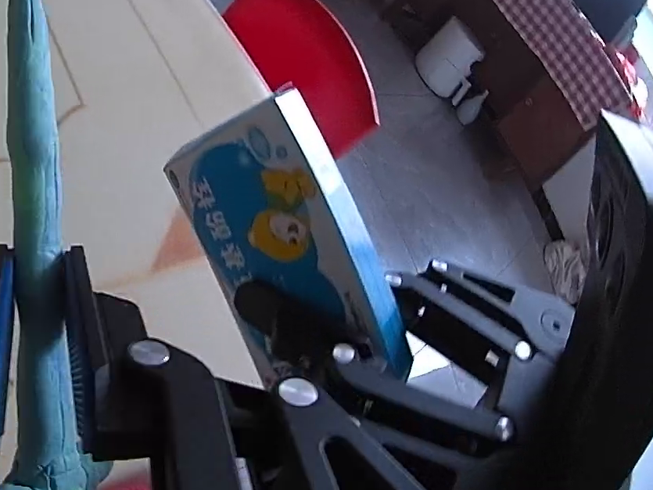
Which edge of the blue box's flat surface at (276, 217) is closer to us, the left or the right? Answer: right
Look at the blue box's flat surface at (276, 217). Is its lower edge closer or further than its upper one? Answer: further
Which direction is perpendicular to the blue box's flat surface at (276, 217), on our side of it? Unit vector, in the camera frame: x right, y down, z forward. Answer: x=-0.36, y=0.37, z=-0.86
